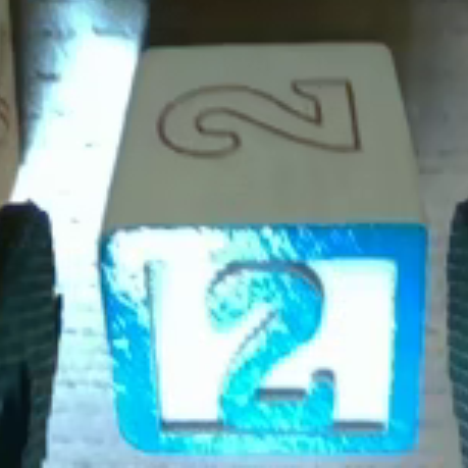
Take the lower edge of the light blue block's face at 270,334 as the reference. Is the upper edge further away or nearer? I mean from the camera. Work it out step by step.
Normal (right, down, forward): [-0.04, 0.60, -0.80]
Result: Nearer

